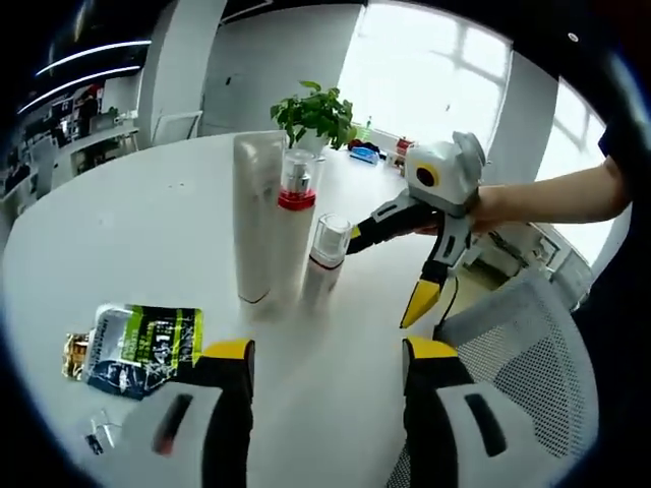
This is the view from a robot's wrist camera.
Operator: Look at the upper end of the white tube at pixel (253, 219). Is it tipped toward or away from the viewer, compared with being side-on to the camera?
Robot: toward the viewer
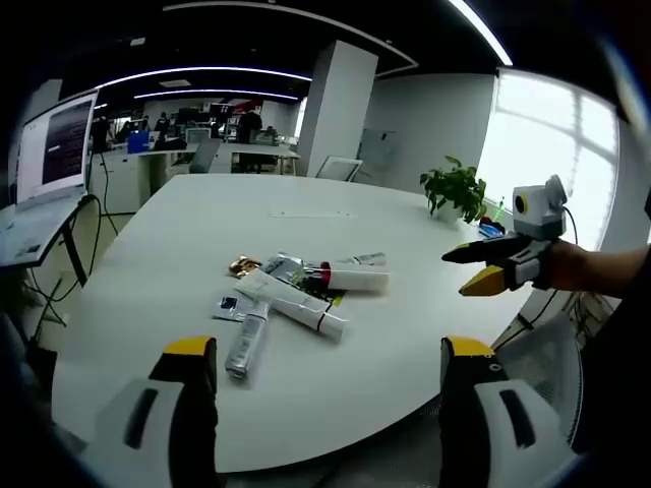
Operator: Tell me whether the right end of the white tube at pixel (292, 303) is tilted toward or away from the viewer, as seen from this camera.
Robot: toward the viewer
